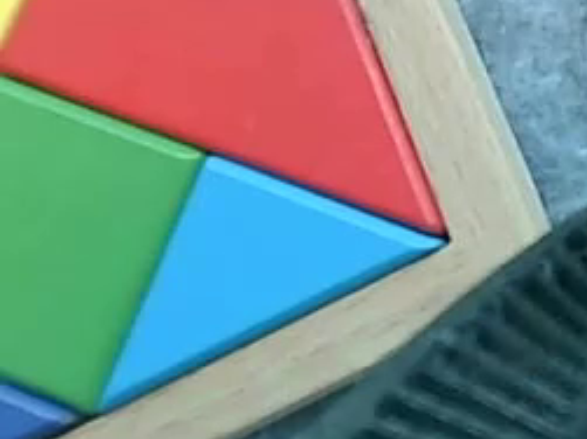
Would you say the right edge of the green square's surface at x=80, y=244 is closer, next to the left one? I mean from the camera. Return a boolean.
true
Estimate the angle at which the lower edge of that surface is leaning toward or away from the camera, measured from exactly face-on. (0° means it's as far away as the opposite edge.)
toward by 1 degree
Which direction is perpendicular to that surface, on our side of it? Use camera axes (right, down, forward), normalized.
x=-0.45, y=-0.02, z=-0.89
